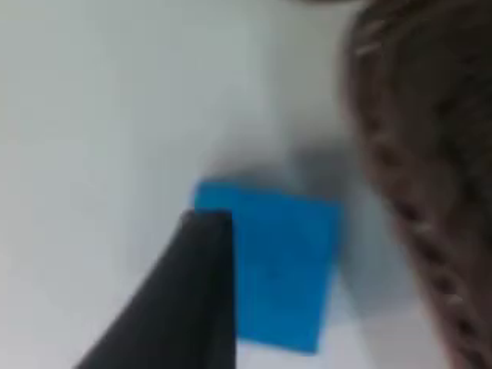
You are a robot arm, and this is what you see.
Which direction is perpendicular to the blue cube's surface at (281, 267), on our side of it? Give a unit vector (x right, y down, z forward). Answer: (-0.02, -0.01, -1.00)
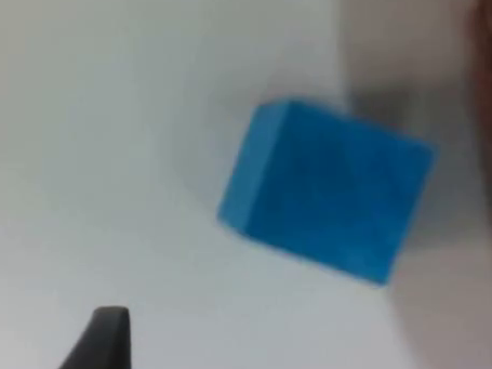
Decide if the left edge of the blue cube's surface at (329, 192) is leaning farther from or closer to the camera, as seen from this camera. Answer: closer to the camera
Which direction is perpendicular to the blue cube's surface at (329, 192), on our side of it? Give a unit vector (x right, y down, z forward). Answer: (0.18, 0.05, -0.98)
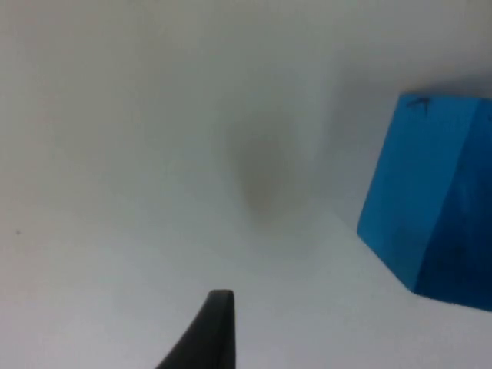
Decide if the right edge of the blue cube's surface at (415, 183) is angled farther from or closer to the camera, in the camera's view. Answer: closer to the camera
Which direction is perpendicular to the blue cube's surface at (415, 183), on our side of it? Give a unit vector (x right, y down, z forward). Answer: (-0.96, -0.24, -0.12)
